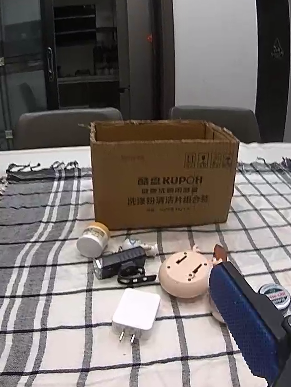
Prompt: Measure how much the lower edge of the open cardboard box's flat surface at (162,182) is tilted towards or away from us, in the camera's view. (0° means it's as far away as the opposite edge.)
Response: Away by 26 degrees.

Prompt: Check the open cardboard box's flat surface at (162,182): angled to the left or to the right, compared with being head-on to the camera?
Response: Right.

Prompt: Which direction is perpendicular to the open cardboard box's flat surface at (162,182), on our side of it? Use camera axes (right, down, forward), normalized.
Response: [0.14, 0.47, -0.87]

